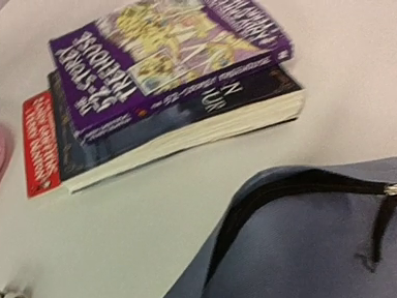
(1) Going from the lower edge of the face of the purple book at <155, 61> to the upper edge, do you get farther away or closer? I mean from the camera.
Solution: Farther away.
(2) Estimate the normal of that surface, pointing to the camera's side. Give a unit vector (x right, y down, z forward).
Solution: [-0.14, -0.50, -0.86]
